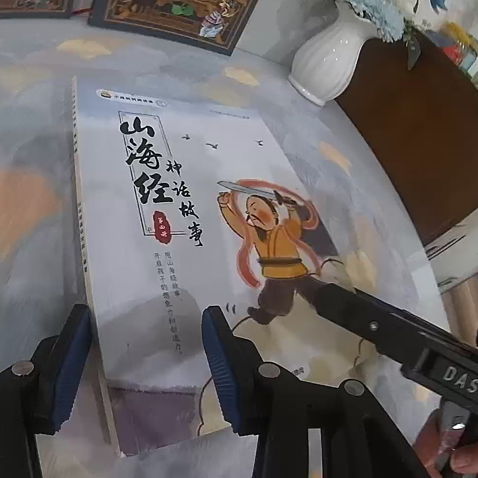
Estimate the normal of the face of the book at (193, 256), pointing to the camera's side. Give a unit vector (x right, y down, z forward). (0.52, -0.47, -0.71)
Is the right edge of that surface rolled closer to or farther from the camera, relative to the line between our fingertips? farther from the camera
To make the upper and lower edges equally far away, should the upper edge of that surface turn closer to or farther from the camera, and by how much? turn it 28° closer to the camera
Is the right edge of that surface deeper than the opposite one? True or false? true
